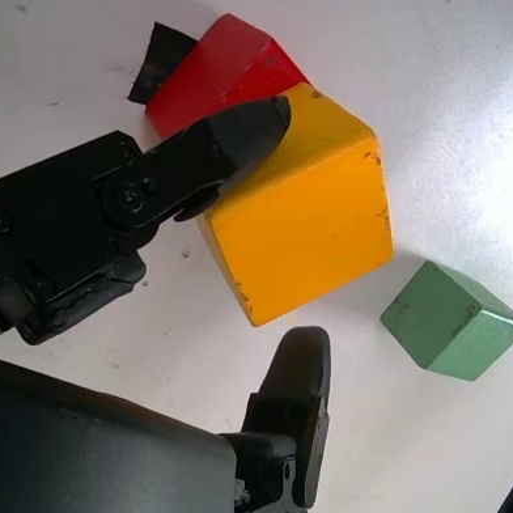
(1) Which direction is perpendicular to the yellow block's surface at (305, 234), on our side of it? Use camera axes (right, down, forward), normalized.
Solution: x=0.36, y=0.51, z=-0.79
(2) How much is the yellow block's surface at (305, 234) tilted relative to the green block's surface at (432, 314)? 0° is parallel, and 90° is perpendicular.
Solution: 87 degrees.
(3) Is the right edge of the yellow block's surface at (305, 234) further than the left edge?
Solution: Yes.
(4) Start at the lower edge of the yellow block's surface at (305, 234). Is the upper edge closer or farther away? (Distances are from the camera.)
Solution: Closer.
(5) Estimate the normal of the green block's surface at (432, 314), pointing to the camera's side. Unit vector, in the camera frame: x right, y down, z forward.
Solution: x=-0.77, y=-0.25, z=-0.58
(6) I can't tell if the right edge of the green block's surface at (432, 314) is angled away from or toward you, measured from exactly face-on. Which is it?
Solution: Toward me.
